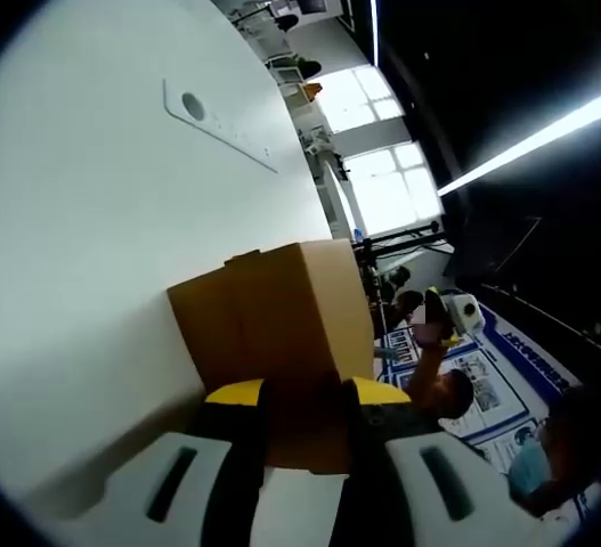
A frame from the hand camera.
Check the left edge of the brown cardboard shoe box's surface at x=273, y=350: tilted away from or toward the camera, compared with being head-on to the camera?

away

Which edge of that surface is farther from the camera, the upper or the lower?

lower

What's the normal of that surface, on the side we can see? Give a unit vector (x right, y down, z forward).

(-0.22, 0.09, -0.97)

